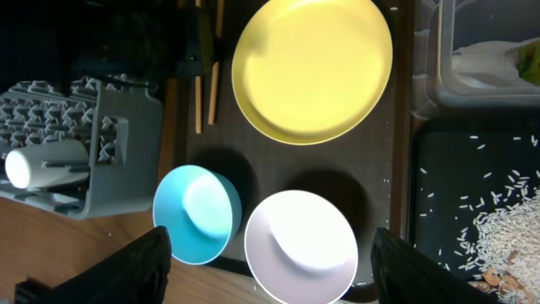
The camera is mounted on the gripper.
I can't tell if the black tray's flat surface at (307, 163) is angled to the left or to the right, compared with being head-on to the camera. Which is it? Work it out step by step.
Normal (right, down, forward): x=-0.38, y=-0.03, z=-0.92
Result: to the left
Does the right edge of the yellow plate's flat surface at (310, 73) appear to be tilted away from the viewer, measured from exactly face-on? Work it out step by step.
Normal (right, down, forward): x=-0.38, y=-0.03, z=-0.92
Result: no
